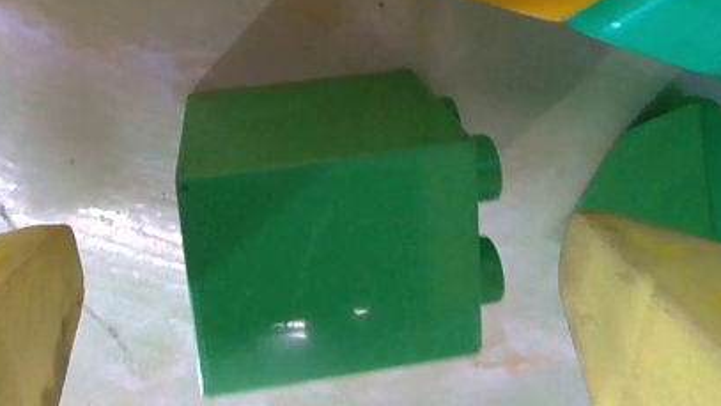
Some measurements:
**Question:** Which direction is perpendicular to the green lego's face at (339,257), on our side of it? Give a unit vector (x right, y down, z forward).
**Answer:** [0.20, 0.41, -0.89]

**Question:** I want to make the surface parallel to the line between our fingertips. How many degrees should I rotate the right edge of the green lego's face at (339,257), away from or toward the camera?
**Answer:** Turn it 8° toward the camera.

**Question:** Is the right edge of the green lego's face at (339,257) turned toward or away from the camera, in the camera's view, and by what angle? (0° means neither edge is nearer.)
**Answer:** 11° away.

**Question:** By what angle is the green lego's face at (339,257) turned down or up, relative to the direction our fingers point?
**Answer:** 18° up.

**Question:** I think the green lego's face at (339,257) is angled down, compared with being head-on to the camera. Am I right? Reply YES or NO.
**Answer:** YES

